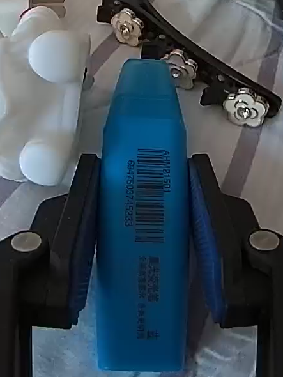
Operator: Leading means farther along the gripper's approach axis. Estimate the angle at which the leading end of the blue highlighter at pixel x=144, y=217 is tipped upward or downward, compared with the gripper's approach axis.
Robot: Up by 39 deg.
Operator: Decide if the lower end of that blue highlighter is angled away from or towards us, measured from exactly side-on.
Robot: Towards.
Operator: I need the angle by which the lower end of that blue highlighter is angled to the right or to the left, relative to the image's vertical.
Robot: Left by 2 deg.
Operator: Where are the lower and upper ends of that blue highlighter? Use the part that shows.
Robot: x=138, y=371 and x=148, y=59
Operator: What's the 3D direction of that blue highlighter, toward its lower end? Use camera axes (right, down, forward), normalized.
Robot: x=-0.03, y=0.95, z=-0.32
